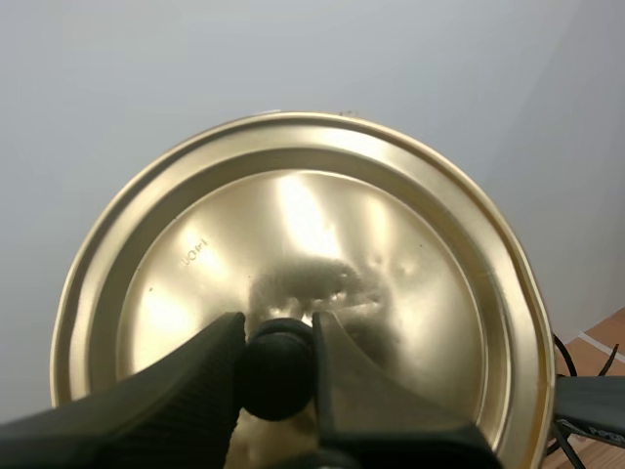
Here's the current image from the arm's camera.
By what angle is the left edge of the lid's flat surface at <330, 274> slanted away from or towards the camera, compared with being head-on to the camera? 4° away from the camera
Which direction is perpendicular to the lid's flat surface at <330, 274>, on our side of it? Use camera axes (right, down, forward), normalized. x=-0.12, y=-0.05, z=-0.99
